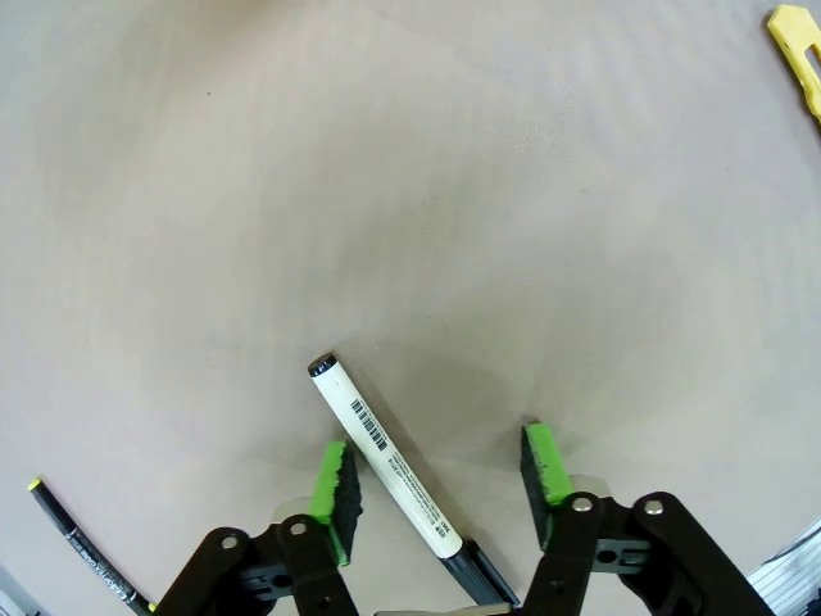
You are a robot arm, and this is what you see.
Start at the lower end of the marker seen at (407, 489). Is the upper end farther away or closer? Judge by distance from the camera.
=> Closer
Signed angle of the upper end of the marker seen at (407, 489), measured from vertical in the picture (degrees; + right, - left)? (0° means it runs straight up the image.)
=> -37
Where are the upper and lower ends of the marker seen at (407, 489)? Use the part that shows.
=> (315, 360) and (506, 612)
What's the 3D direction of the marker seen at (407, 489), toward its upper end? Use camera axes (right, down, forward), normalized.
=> (-0.52, -0.84, -0.16)
